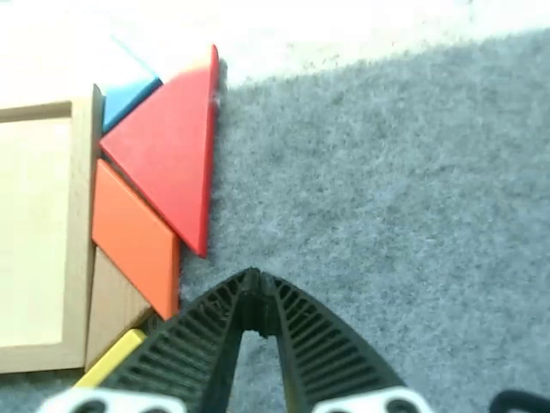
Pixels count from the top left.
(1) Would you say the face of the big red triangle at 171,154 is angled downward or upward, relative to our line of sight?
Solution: up
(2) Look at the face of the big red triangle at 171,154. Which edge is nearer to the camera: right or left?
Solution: right
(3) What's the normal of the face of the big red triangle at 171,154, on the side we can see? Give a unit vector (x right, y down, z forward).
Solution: [-0.11, -0.25, -0.96]
